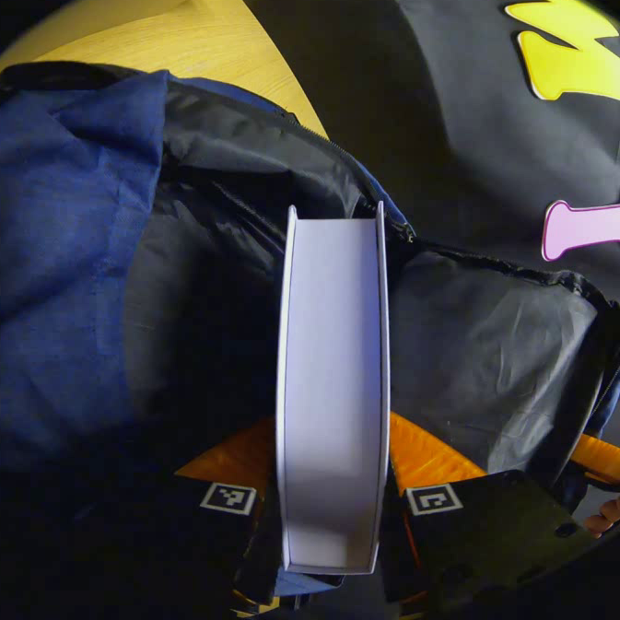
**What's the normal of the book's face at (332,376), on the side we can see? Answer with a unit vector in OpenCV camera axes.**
(-0.12, -0.25, -0.96)

